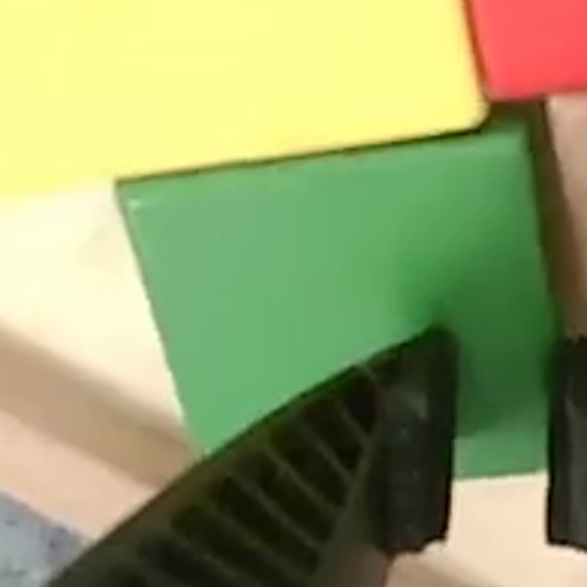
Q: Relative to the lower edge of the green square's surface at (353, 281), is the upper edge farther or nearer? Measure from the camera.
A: nearer
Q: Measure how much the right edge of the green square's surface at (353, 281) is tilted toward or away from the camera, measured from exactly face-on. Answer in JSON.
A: {"direction": "toward", "degrees": 13}
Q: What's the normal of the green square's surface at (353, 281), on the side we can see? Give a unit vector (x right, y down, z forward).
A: (-0.22, 0.52, -0.82)
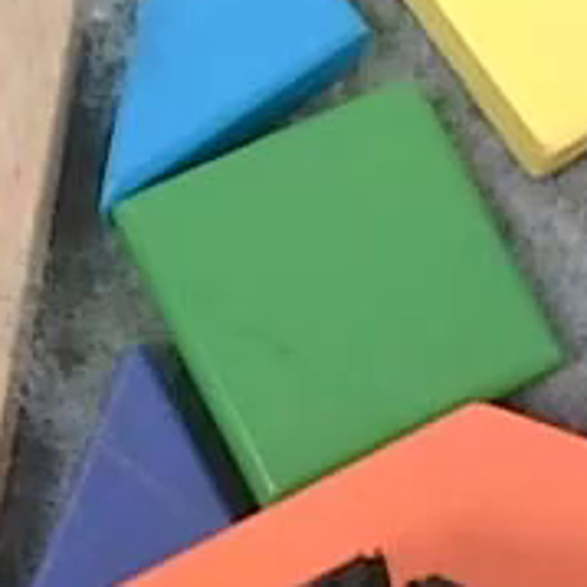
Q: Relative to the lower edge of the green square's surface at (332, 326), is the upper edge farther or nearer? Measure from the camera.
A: farther
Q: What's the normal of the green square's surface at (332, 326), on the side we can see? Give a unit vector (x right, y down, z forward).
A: (0.03, -0.23, -0.97)
